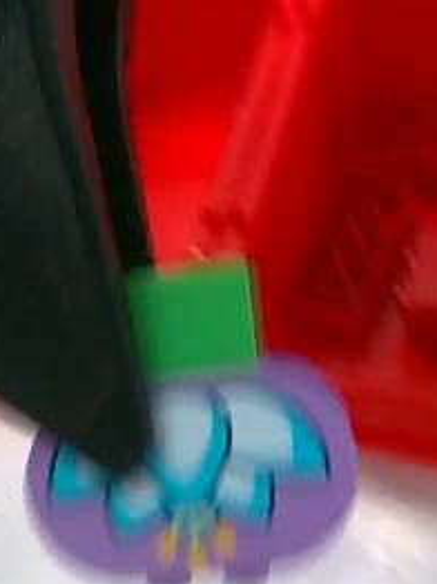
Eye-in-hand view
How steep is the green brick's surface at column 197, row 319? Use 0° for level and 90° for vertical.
32°
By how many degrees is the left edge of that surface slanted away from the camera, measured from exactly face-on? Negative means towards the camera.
3
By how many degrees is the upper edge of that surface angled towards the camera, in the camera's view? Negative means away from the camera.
2
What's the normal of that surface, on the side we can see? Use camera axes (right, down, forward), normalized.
x=-0.04, y=0.01, z=-1.00
